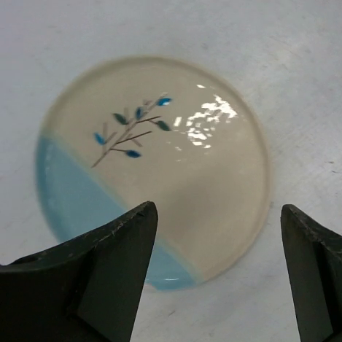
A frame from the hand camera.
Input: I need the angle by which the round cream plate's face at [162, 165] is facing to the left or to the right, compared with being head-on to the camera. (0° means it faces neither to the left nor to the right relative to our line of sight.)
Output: To the left by 13 deg
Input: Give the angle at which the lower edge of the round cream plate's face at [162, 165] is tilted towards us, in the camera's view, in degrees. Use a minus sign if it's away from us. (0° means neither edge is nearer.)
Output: -5
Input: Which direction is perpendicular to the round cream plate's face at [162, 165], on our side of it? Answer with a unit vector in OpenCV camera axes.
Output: x=-0.19, y=0.10, z=-0.98
